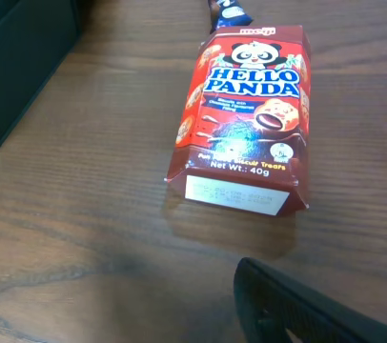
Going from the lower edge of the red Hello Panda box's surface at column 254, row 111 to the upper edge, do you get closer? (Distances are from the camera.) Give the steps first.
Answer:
Normal (right, down, forward): [0.04, -0.56, -0.83]
Result: no
